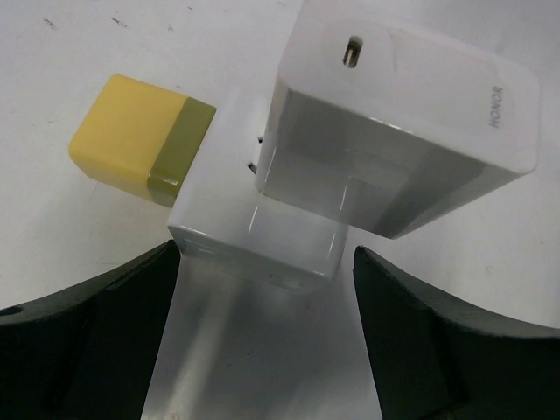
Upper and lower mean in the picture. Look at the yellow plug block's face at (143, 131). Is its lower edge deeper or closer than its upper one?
closer

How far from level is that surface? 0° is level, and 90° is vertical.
4 degrees

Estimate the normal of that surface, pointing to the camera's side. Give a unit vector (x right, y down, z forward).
x=0.09, y=-0.30, z=-0.95

